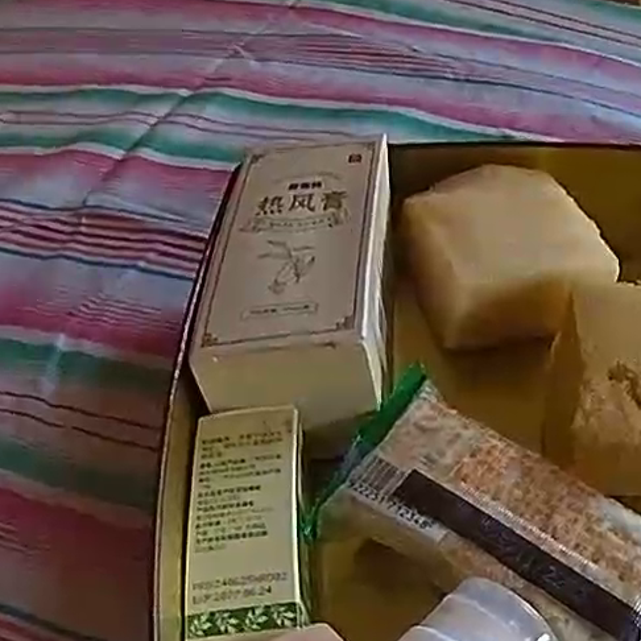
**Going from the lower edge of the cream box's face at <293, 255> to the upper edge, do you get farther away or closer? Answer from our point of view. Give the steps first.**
Normal (right, down, forward): (-0.19, -0.69, -0.70)
Result: farther away

